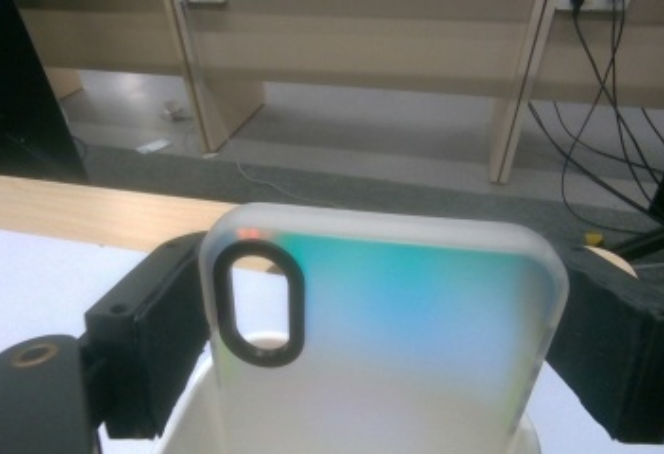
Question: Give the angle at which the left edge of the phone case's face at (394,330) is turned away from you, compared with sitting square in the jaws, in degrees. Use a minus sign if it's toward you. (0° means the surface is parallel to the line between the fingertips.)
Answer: 5

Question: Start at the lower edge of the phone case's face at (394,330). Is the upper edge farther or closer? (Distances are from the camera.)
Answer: Closer.

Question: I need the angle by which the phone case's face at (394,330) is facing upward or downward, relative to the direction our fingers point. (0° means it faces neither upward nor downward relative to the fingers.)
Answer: 7° down.

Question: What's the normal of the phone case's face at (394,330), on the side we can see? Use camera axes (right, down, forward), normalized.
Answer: (-0.07, 0.41, -0.91)

